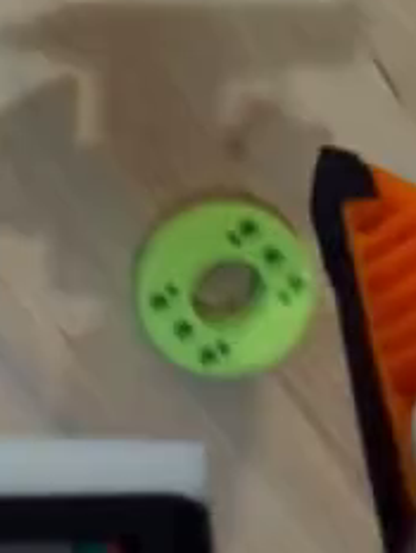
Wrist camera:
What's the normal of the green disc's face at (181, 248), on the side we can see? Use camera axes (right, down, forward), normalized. (0.14, 0.28, -0.95)
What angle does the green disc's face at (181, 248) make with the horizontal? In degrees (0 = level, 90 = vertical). 1 degree
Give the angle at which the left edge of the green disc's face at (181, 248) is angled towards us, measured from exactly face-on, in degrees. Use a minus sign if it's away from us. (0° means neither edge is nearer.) 7
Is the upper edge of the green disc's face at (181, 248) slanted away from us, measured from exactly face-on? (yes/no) no
